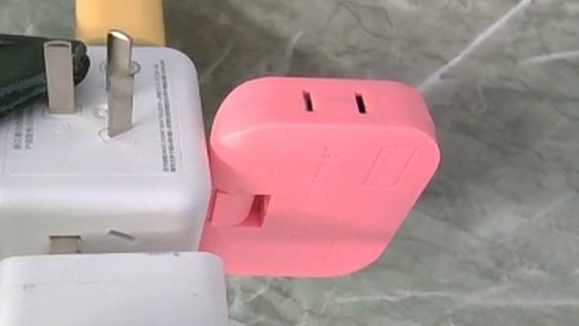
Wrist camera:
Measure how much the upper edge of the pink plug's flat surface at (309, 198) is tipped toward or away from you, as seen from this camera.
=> toward me by 48 deg
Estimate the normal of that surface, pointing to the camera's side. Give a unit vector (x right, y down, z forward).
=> x=0.03, y=0.70, z=-0.71
